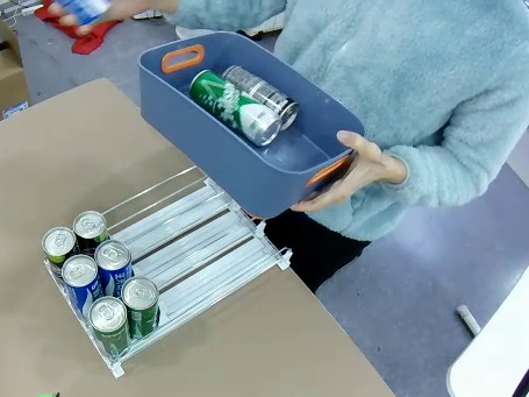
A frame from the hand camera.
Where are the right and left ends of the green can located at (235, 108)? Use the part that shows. (276, 136) and (193, 80)
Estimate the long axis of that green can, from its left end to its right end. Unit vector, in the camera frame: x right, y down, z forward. [0.75, 0.61, -0.25]
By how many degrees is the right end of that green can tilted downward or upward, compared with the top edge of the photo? 34° down
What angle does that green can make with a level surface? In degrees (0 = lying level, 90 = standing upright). 0°
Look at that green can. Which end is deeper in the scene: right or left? left
